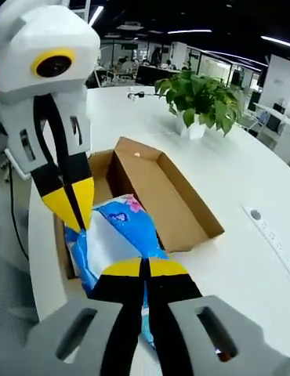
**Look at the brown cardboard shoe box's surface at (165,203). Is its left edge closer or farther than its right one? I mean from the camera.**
closer

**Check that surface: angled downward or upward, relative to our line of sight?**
up

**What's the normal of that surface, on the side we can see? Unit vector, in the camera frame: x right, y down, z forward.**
x=0.53, y=-0.71, z=-0.45

